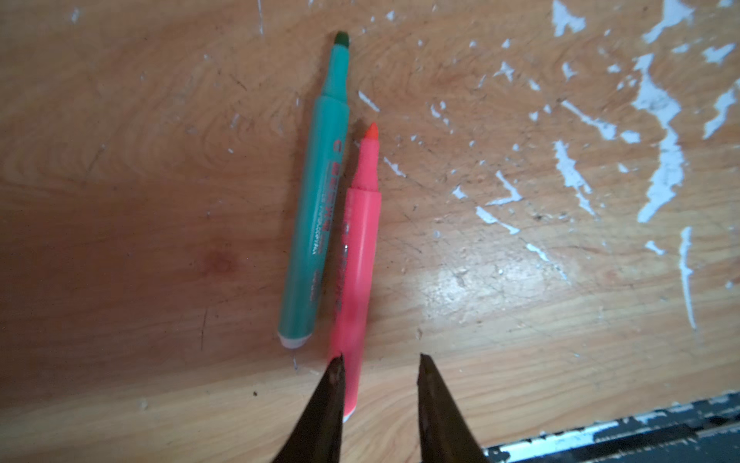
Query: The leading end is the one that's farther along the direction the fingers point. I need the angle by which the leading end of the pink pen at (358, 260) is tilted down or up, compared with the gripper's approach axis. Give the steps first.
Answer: Ends: upper (370, 122); lower (344, 420)
Axis, lower to upper (right, down, forward): [0.09, -0.99, -0.08]
Fingers: [0.01, -0.48, 0.88]
Result: 66 deg up
